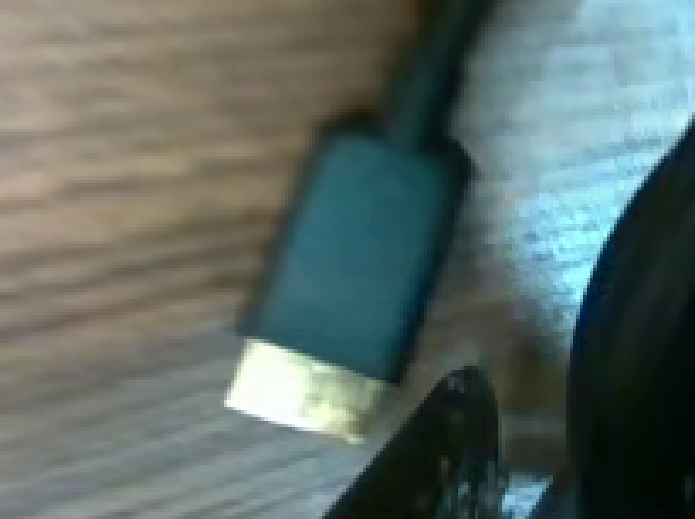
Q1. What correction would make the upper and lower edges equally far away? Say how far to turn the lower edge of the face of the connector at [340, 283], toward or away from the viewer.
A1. turn it toward the viewer by 19 degrees

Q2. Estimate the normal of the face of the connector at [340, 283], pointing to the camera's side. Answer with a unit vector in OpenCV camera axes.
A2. x=0.09, y=0.31, z=-0.95

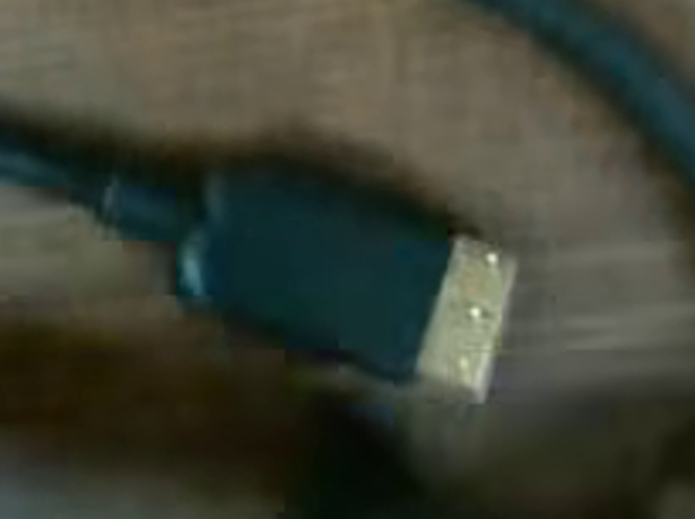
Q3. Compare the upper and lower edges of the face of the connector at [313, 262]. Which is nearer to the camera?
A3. the upper edge

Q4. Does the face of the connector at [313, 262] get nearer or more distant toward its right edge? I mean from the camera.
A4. more distant

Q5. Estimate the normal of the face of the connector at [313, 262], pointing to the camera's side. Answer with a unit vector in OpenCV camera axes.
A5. x=0.17, y=0.16, z=-0.97

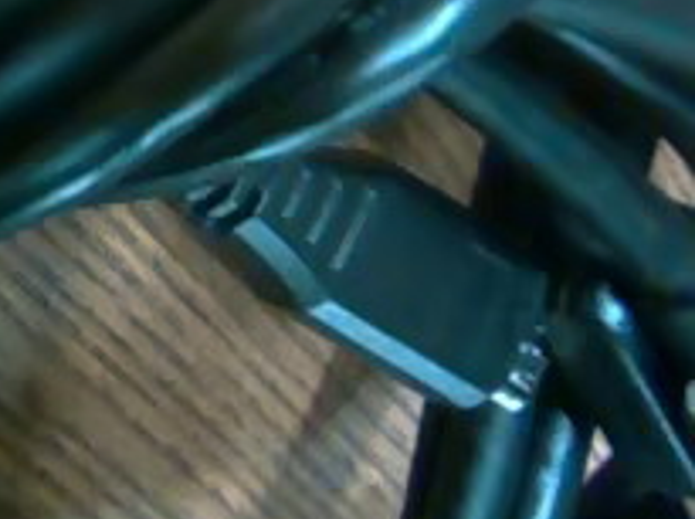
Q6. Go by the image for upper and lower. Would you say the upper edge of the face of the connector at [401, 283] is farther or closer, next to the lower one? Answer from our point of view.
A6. closer

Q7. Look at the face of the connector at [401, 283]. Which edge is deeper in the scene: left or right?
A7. the right edge

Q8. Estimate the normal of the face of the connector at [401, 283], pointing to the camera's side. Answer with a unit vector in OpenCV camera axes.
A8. x=0.61, y=0.28, z=-0.74

